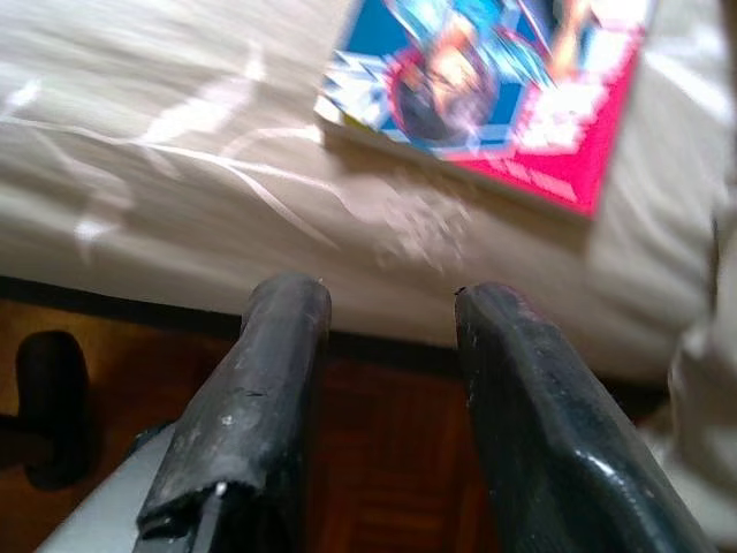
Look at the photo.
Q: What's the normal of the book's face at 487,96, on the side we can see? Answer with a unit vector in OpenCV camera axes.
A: (0.06, -0.08, -0.99)
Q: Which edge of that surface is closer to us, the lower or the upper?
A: the lower edge
